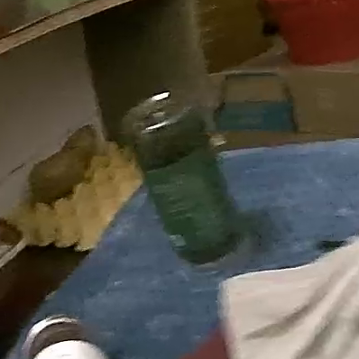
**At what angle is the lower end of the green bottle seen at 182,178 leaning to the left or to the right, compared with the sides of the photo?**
21° right

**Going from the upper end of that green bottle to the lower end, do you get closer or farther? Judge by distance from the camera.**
farther

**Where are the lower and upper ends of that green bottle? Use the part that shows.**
217,258 and 153,95

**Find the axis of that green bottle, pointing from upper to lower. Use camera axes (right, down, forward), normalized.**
[0.37, 0.82, 0.43]

